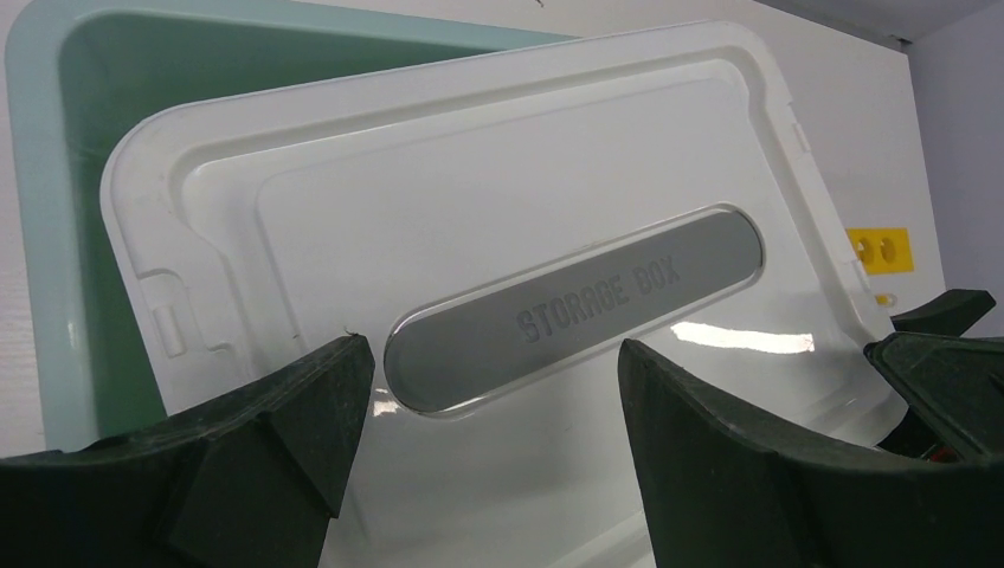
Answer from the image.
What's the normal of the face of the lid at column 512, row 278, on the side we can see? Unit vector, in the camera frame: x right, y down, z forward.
x=0.36, y=-0.15, z=-0.92
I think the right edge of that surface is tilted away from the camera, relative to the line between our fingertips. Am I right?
yes
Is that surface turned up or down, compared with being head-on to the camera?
up
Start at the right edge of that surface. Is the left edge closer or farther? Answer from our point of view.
closer
